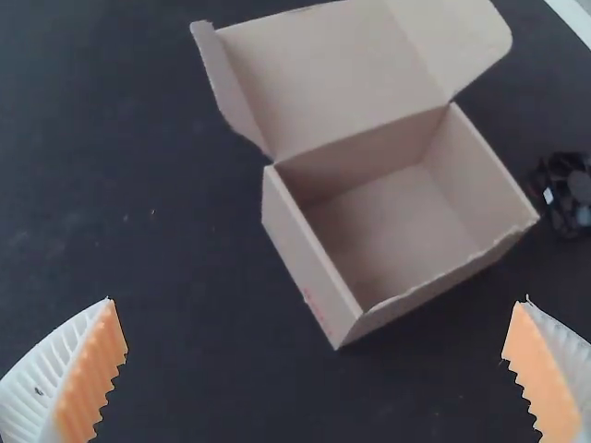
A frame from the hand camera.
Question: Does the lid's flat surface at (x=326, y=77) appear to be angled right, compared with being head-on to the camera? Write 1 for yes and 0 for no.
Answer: 1

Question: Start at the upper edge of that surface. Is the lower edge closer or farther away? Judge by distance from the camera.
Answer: Closer

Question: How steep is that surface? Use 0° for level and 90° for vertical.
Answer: 14 degrees

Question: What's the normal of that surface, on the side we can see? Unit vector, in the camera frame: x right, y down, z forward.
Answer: x=0.22, y=-0.29, z=-0.93

